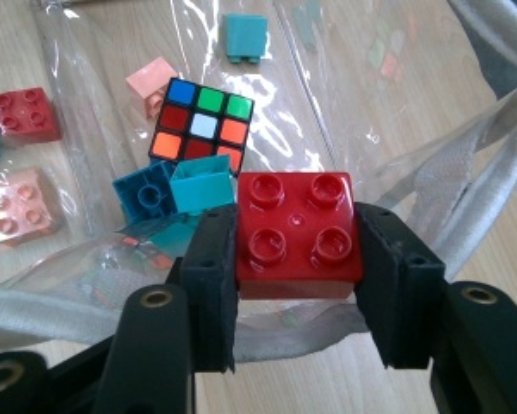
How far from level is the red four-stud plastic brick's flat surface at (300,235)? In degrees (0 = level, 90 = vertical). 23°
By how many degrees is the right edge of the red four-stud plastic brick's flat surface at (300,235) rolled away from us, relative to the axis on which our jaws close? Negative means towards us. -2
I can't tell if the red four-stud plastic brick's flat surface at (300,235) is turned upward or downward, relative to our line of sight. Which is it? Up
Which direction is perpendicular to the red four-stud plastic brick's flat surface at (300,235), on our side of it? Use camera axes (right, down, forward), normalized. x=-0.05, y=-0.52, z=-0.85
